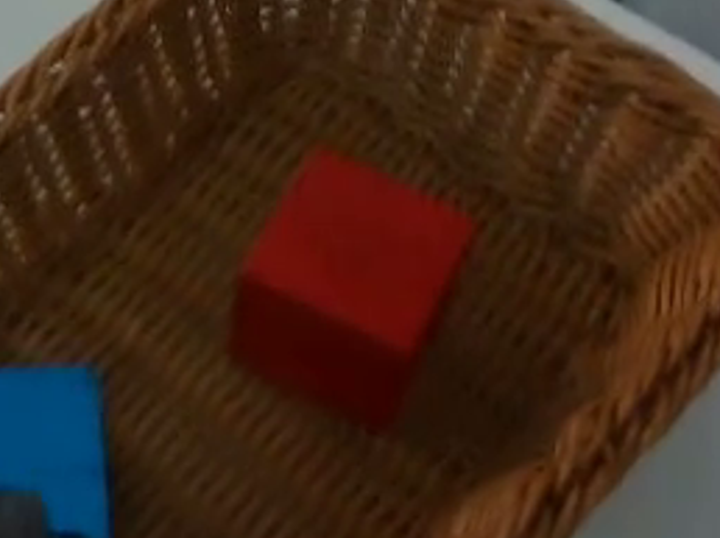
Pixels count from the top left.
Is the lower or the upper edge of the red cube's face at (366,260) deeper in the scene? upper
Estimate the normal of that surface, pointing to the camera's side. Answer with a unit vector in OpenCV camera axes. x=0.13, y=-0.52, z=-0.85
